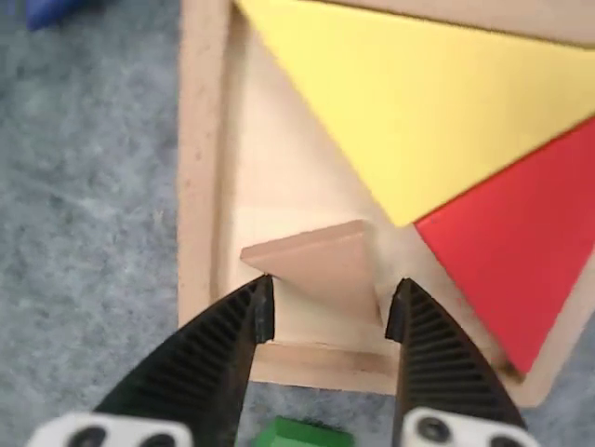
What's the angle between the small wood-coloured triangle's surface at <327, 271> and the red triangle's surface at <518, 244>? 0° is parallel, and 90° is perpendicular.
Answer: 10 degrees
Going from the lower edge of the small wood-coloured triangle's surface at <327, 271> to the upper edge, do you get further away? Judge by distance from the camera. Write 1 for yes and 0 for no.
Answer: 0
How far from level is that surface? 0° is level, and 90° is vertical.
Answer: 11 degrees
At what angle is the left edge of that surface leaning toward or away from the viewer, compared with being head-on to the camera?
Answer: away by 4 degrees
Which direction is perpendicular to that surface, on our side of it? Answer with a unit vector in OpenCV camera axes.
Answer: x=-0.11, y=0.60, z=-0.79
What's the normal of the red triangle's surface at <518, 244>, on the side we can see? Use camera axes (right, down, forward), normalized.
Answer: x=-0.05, y=0.46, z=-0.89
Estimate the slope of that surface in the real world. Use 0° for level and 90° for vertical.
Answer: 1 degree
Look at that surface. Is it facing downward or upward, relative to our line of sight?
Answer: down
